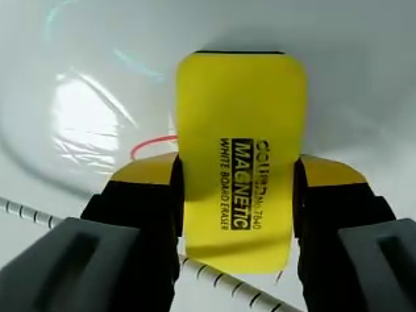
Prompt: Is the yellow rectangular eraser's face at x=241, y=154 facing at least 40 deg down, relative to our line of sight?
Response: nope

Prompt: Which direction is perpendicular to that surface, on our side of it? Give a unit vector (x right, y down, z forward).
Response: [-0.11, 0.37, -0.92]

